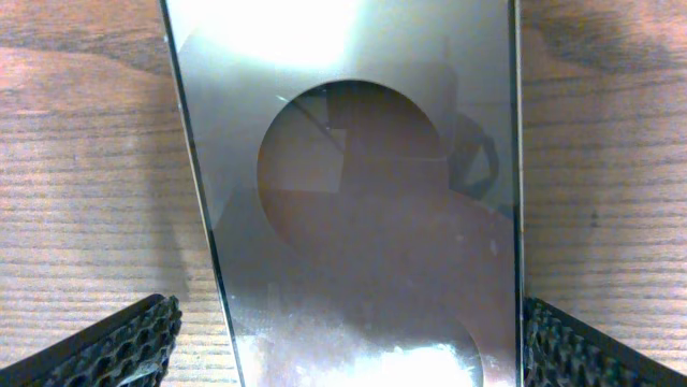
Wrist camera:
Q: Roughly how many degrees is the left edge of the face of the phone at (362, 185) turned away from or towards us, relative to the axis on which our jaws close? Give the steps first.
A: Normal (right, down, forward): [-0.07, 0.21, -0.97]
Line between the fingertips: [1.00, 0.01, -0.01]
Result: 4° away
